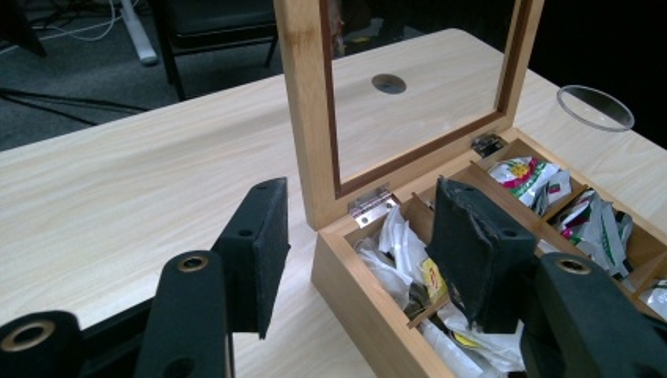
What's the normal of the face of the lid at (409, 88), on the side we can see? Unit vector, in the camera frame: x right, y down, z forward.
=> (0.59, 0.43, -0.68)
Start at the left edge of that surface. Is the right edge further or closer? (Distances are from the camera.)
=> Further
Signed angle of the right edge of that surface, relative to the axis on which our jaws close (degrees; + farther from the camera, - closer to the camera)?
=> 36
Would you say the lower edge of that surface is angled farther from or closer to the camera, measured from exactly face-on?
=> Farther from the camera
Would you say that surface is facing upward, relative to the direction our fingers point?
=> No
